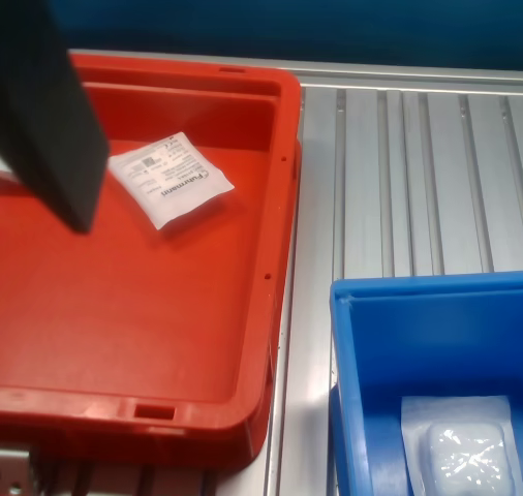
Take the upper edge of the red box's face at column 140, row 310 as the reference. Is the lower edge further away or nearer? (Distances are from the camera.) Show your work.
Normal (right, down, forward): [-0.03, -0.57, -0.82]
Result: nearer
